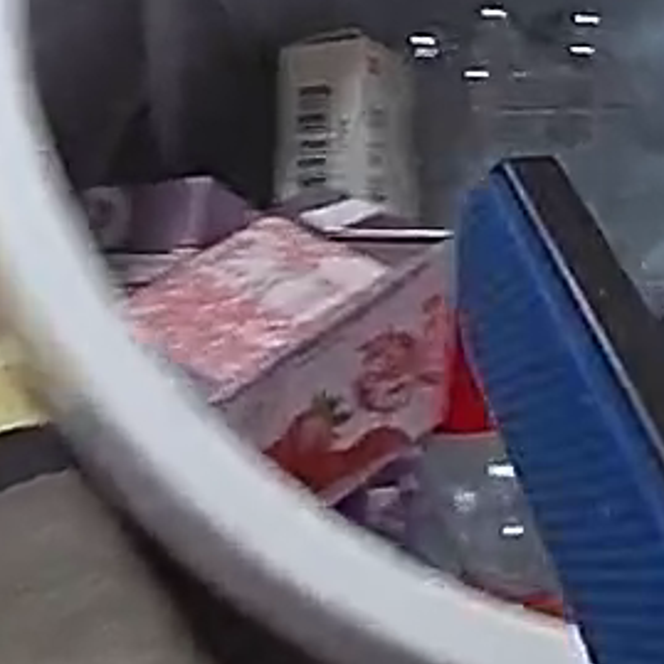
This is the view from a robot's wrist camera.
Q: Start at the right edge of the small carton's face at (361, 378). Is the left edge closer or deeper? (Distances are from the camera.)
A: Closer.
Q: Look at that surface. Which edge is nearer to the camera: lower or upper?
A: Upper.
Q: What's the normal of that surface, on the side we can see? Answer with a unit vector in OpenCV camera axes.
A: (0.71, 0.43, -0.55)
